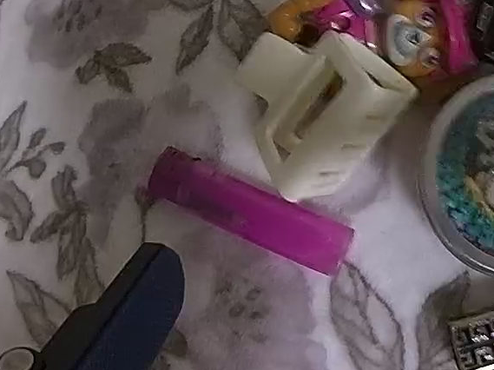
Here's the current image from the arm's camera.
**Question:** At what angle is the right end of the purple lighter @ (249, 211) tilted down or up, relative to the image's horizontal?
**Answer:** Down by 26°

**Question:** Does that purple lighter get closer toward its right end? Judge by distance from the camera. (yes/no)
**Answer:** Yes

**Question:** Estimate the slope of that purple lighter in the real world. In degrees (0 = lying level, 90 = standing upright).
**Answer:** 1°

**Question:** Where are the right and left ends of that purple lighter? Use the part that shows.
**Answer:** (345, 256) and (155, 163)

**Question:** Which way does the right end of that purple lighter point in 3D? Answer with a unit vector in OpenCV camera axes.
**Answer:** (0.86, 0.40, -0.33)

